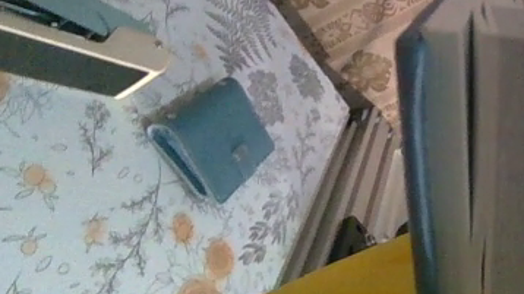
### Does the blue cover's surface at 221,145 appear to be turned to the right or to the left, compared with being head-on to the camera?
Right

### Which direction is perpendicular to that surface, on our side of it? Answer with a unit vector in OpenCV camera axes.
(0.77, -0.31, -0.56)

